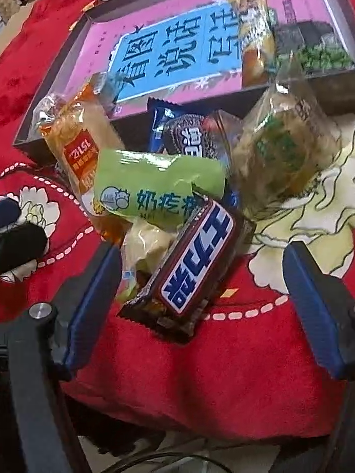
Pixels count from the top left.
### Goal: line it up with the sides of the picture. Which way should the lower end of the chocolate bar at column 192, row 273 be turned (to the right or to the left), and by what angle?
turn it to the right by 33 deg

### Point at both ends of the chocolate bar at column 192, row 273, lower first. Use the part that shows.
column 150, row 336 and column 233, row 207

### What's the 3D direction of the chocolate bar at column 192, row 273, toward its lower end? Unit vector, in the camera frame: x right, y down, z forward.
x=-0.54, y=0.84, z=-0.01

